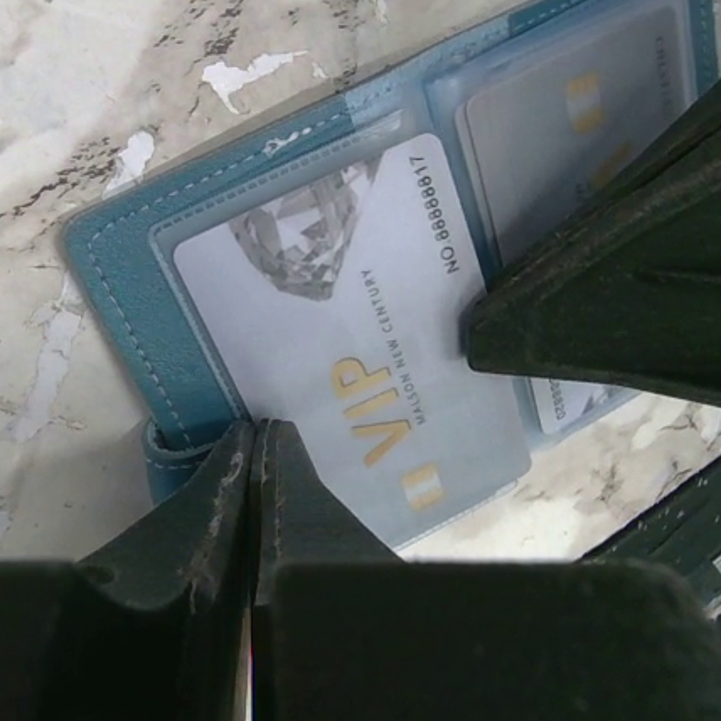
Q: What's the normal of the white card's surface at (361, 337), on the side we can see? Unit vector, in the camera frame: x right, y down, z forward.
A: x=0.40, y=0.37, z=-0.84
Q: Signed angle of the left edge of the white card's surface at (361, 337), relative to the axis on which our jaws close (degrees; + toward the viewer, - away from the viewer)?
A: 19
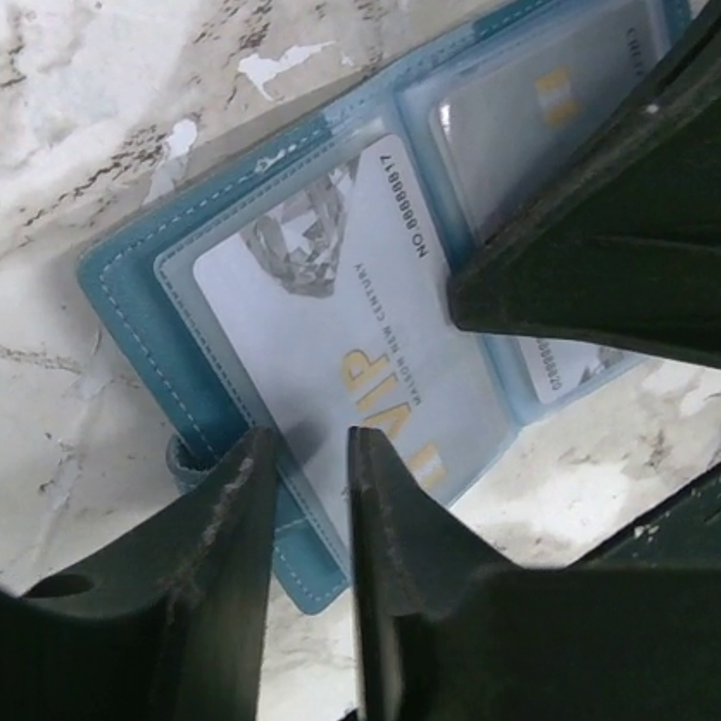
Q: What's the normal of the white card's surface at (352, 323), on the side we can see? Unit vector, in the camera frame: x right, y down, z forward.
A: x=0.48, y=0.26, z=-0.84
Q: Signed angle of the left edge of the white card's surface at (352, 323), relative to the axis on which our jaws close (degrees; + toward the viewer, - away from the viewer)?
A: 27
